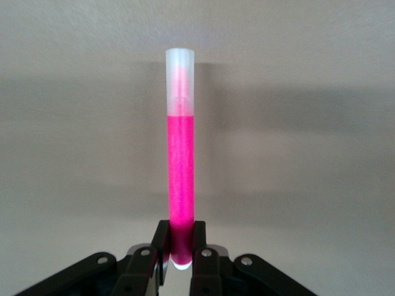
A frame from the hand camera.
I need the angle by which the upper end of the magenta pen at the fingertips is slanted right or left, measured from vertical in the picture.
0°
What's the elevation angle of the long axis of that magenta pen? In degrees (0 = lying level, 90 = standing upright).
11°
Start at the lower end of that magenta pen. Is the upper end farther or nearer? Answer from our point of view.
Nearer
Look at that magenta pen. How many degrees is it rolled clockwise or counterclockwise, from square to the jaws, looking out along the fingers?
Clockwise by 1°
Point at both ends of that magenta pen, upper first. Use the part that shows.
(180, 48) and (181, 269)
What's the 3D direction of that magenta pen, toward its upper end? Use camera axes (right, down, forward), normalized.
(0.01, -0.99, -0.16)
